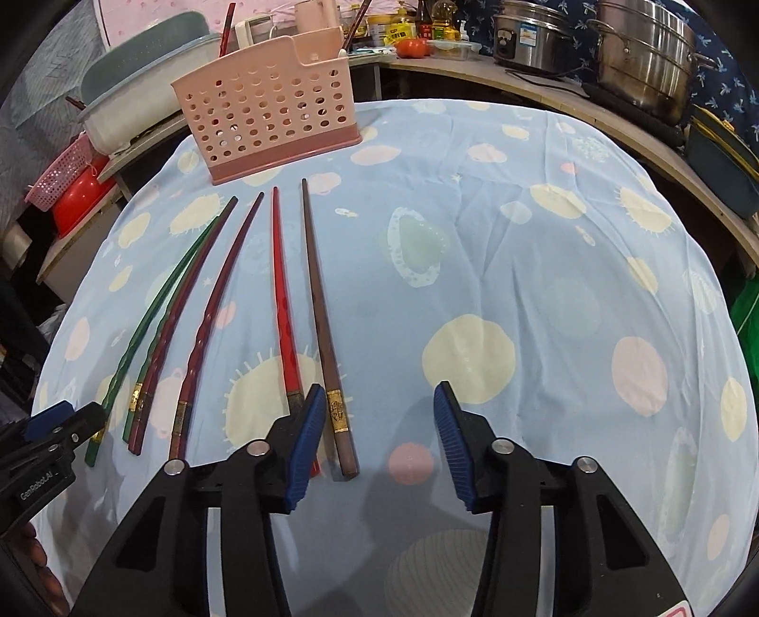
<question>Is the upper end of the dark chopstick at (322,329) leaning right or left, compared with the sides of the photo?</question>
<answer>left</answer>
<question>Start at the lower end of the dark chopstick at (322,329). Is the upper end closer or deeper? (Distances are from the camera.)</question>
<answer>deeper</answer>
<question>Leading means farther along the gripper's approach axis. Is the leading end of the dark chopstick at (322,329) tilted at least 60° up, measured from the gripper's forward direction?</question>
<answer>no</answer>
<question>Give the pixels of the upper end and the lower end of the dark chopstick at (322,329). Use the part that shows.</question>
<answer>(304,178) and (352,478)</answer>
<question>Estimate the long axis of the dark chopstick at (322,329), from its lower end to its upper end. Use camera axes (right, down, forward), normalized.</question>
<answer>[-0.24, -0.77, 0.59]</answer>
